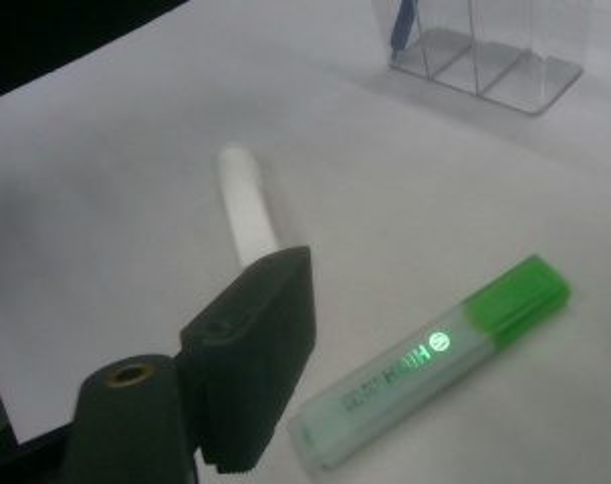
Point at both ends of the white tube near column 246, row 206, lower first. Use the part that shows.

column 259, row 264 and column 233, row 145

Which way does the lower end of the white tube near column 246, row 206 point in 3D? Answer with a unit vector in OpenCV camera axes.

[0.22, 0.71, -0.67]

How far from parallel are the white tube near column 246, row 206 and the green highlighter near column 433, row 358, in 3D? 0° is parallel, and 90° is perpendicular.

80°

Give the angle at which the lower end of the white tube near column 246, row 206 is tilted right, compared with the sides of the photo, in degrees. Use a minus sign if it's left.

12

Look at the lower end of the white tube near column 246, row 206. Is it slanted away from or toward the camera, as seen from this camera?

toward the camera

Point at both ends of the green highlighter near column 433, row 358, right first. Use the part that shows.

column 558, row 272 and column 295, row 450

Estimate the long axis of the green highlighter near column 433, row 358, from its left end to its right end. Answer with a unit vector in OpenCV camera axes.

[0.86, -0.50, 0.00]

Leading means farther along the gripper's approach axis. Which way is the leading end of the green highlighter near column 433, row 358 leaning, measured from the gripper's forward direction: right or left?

right

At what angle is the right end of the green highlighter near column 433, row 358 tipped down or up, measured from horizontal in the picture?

34° up

